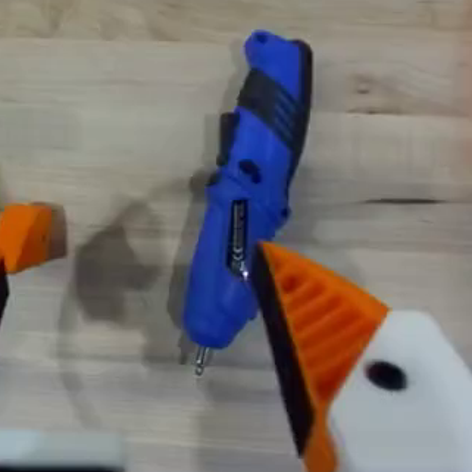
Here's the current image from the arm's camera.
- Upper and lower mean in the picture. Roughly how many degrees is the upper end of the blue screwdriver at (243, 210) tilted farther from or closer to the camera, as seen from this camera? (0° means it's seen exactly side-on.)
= 7 deg farther
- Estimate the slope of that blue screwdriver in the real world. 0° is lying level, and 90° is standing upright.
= 3 deg
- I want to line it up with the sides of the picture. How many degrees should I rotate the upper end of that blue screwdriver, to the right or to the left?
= turn it 16 deg left
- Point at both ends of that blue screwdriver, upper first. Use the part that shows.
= (293, 36) and (195, 373)
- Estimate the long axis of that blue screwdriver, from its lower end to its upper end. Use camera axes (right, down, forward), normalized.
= x=0.27, y=-0.96, z=0.07
